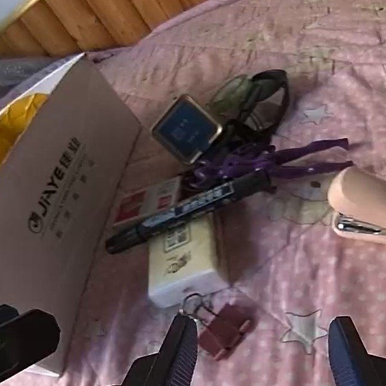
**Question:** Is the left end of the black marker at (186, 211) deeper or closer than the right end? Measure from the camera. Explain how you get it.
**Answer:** Ends: left (105, 249); right (268, 175)
Axis, right to left (right, down, forward): x=-0.83, y=0.38, z=0.41
Result: deeper

